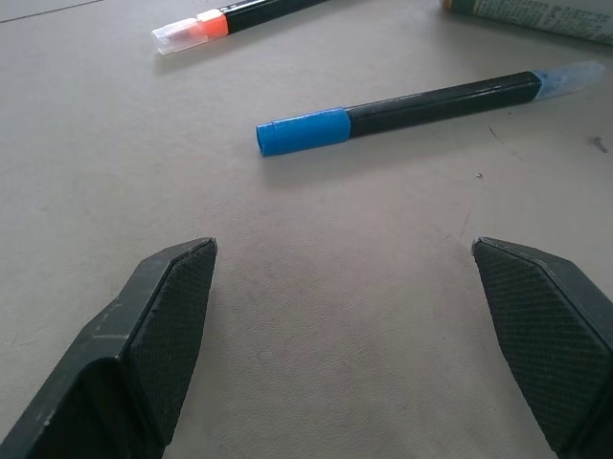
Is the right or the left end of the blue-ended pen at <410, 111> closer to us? Left.
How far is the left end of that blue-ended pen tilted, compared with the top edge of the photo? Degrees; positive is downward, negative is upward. 12
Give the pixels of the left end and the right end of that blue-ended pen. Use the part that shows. <258, 144> and <604, 69>
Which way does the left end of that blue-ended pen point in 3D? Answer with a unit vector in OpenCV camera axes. (-0.95, 0.25, -0.17)
